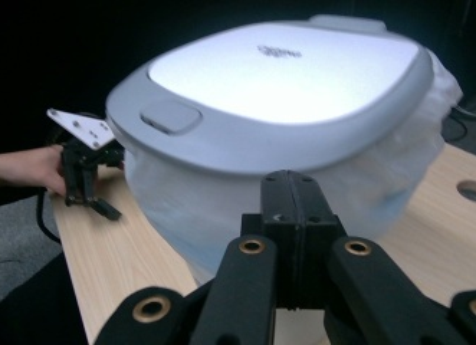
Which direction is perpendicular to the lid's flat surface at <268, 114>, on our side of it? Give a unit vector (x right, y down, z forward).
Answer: x=-0.12, y=-0.75, z=-0.65
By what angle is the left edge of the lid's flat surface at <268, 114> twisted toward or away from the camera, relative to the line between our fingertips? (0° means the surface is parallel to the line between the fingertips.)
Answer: away by 6 degrees
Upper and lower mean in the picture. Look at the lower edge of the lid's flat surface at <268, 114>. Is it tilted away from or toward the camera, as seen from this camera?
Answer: toward
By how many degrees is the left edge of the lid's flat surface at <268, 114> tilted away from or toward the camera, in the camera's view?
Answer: away by 7 degrees
